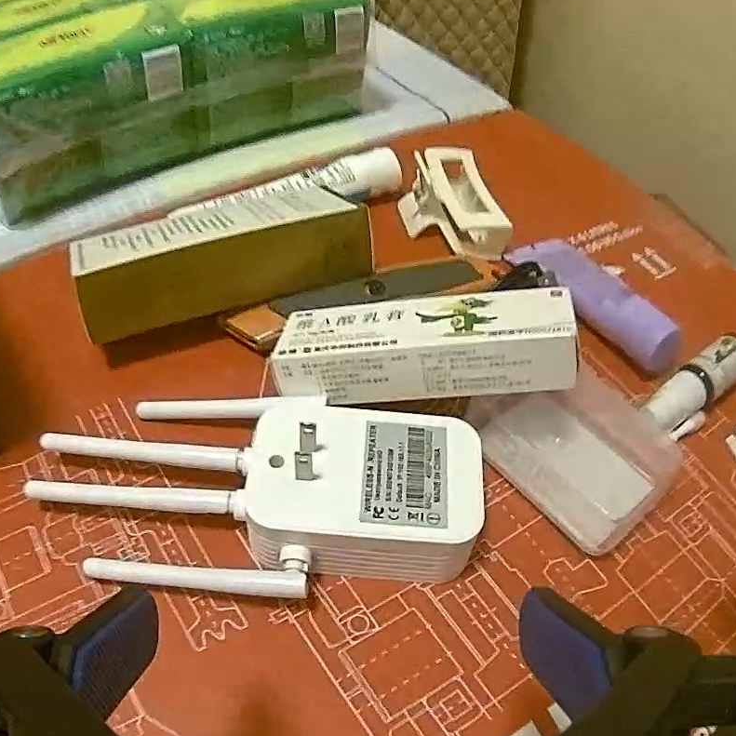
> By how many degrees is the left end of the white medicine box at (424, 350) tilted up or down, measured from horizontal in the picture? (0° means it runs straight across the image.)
5° down
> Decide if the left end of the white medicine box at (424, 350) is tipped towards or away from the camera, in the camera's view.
Away from the camera
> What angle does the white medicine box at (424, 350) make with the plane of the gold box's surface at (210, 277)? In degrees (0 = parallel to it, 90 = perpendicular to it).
34°
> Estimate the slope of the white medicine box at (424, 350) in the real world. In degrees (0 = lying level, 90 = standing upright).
17°
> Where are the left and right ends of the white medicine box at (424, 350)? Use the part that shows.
(269, 364) and (579, 338)
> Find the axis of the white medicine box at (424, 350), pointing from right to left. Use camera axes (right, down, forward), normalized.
(-0.97, 0.08, 0.22)
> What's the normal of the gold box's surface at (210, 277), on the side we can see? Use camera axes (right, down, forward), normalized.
(0.43, 0.44, -0.79)
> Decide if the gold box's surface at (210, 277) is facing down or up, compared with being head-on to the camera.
Down
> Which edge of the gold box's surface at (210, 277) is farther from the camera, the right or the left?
The right edge
